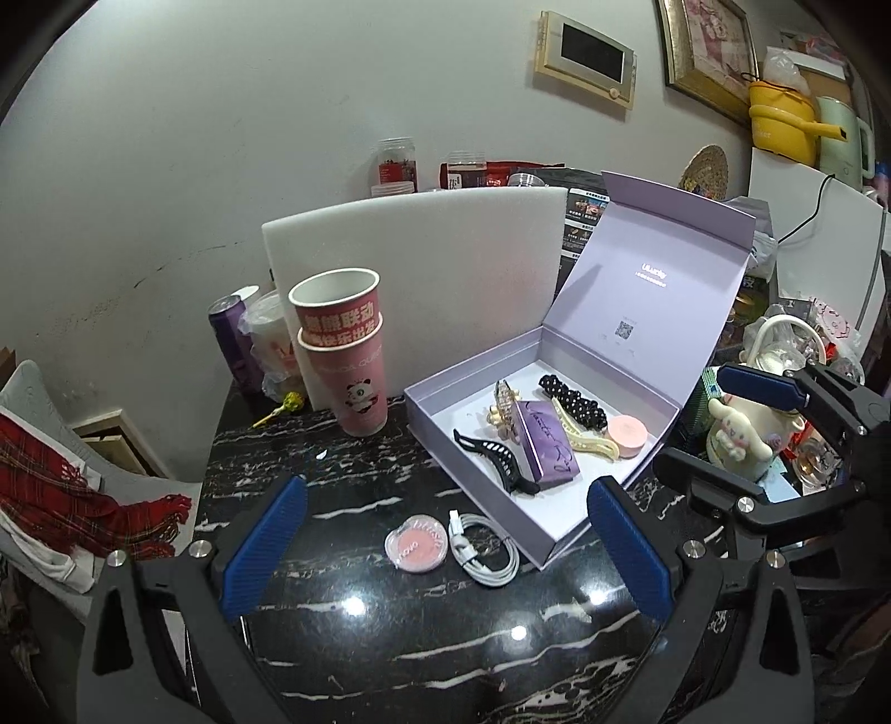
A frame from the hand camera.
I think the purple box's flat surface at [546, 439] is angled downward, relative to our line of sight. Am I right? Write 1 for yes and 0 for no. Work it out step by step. Normal (right, down, forward): (0.31, -0.67, -0.68)
Result: 0
